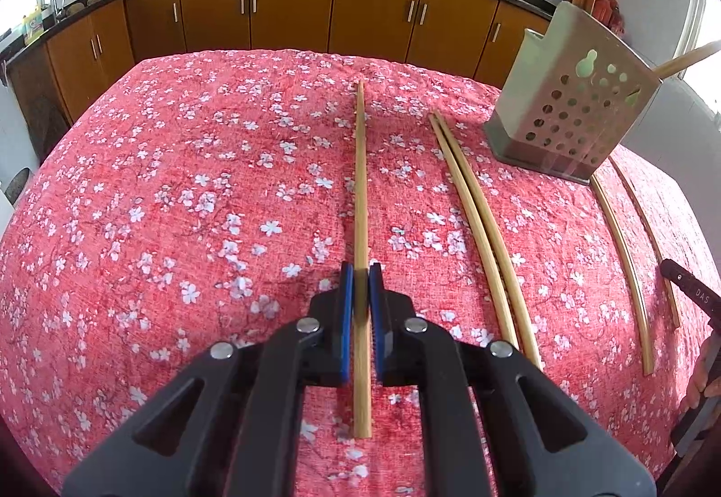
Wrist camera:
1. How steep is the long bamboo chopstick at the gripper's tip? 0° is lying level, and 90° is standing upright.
0 deg
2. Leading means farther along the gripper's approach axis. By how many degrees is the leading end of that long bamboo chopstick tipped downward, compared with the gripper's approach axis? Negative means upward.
-36
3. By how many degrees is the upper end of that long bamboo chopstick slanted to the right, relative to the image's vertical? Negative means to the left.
0
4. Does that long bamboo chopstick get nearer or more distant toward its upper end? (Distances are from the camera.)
more distant
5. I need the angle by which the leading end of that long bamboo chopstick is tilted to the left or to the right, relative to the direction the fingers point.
0 deg
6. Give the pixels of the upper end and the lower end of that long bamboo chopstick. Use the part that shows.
<360, 79> and <361, 438>
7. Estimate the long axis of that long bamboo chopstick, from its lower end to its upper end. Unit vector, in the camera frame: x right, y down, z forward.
x=0.00, y=-0.87, z=0.50
